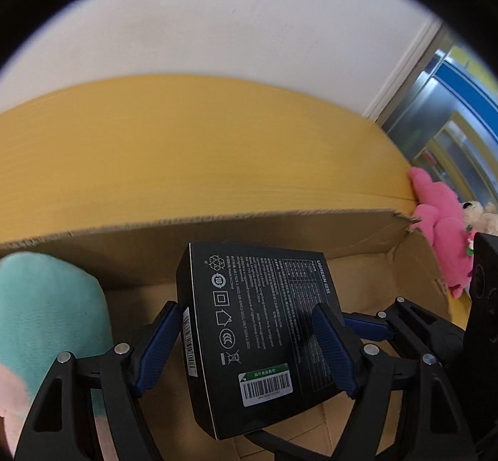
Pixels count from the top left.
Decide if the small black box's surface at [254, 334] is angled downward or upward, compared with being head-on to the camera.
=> Upward
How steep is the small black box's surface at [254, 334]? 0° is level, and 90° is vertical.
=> 10°
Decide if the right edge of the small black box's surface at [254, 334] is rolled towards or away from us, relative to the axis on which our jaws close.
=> Away from us
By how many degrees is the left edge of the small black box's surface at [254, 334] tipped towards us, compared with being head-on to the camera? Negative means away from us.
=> 27
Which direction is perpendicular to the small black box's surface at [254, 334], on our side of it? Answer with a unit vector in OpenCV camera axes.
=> (0.43, -0.52, -0.73)
